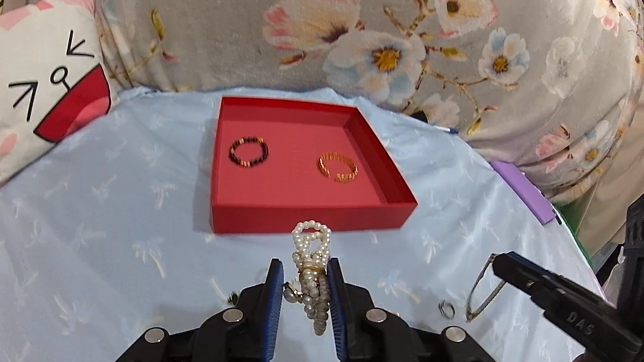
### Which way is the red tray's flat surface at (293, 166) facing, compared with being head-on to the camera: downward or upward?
Up.

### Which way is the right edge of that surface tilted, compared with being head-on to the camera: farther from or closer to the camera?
Farther.

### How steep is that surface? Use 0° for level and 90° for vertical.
5 deg.

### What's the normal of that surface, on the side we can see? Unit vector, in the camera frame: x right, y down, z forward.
(0.26, -0.71, -0.66)

